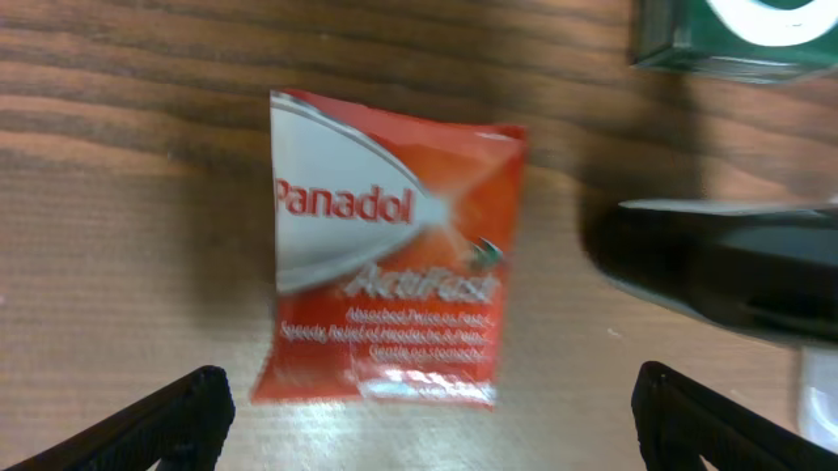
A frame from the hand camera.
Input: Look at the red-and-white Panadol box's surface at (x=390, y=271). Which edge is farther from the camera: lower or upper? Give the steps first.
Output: Normal (right, down, forward): x=0.16, y=0.08, z=-0.98
Result: Lower
